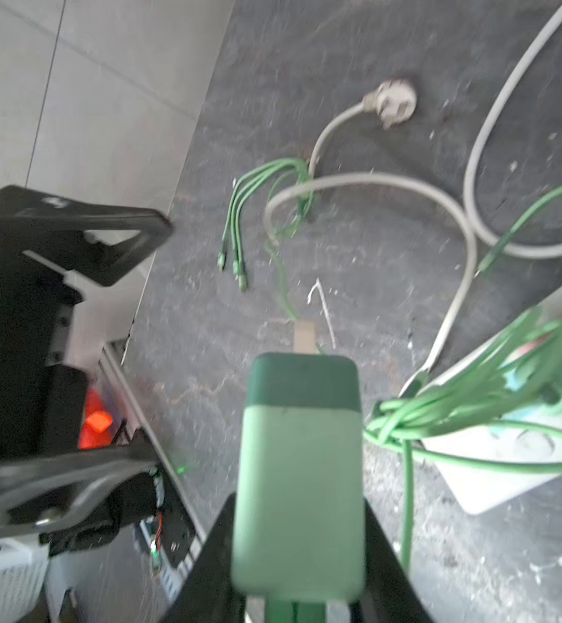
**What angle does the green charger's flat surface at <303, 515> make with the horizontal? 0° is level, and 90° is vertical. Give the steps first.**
Normal (right, down, forward): [0.01, -0.32, -0.95]
Up: [-0.69, -0.09, -0.72]
Result: 45°

